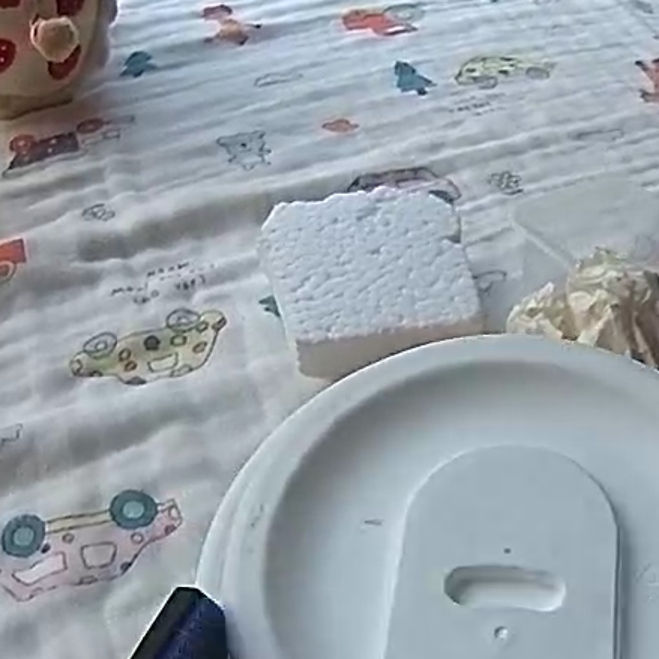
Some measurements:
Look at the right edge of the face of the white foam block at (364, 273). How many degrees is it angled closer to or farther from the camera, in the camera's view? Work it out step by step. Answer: Normal (right, down, forward): x=0.01, y=-0.65, z=-0.76
Result: Farther by 3 degrees.
